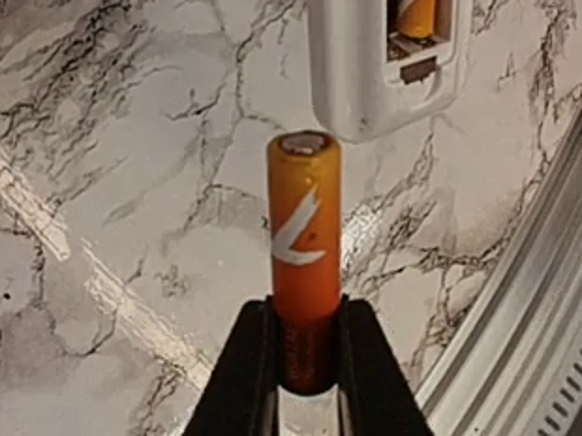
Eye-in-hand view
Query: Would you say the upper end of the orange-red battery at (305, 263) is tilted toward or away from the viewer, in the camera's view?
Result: toward
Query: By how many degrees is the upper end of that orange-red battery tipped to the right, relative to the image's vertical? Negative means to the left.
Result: -1
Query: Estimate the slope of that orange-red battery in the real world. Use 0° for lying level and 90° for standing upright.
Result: 30°
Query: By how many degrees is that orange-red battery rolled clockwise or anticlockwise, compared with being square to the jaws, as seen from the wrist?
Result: 0°
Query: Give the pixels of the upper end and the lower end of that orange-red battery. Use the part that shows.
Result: (303, 132) and (308, 393)
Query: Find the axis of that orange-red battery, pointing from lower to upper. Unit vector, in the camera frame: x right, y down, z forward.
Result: [-0.02, -0.86, -0.50]
